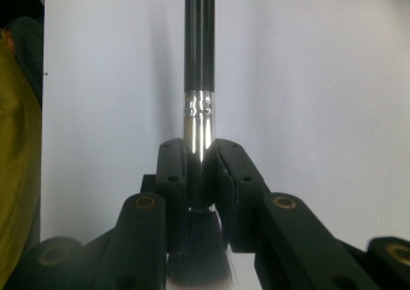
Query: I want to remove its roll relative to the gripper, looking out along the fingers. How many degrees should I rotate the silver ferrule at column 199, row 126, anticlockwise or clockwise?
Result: turn it 4° anticlockwise
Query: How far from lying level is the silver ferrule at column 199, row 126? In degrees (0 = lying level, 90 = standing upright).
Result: 23°
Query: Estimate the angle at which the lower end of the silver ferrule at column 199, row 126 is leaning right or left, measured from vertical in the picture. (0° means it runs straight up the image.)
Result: 5° left
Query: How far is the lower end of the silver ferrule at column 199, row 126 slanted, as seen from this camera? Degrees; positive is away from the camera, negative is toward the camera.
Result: 7
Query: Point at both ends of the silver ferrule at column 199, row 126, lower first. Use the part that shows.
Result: column 196, row 161 and column 203, row 90
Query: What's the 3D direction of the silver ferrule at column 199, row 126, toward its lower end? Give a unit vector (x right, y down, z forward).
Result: x=-0.09, y=0.98, z=0.19
